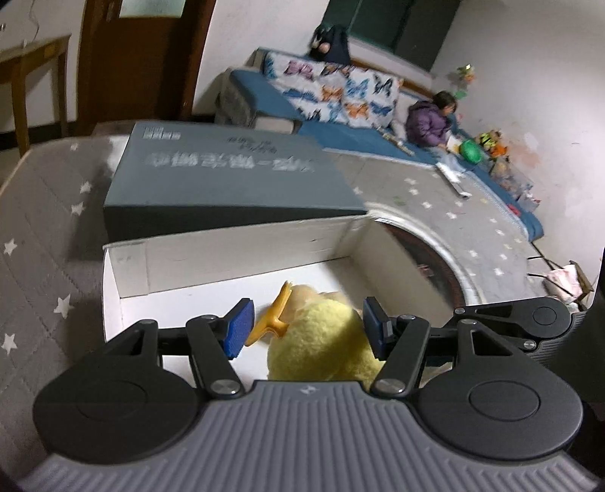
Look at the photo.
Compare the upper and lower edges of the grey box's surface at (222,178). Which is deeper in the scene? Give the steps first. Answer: Normal (right, down, forward): [0.29, -0.70, -0.65]
Result: The upper edge
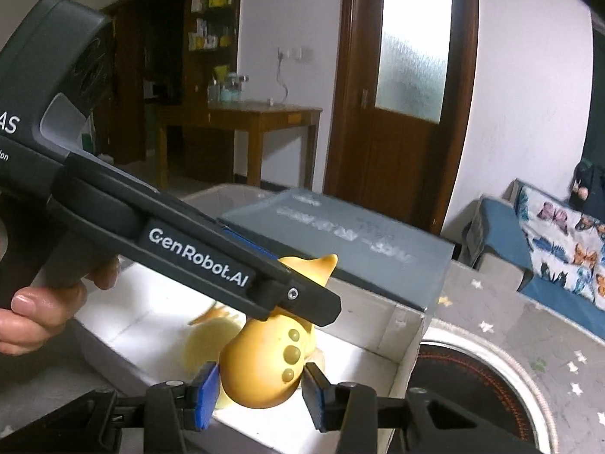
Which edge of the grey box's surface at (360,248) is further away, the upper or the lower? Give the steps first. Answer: Normal (right, down, forward): [0.12, -0.90, -0.41]
Result: The upper edge
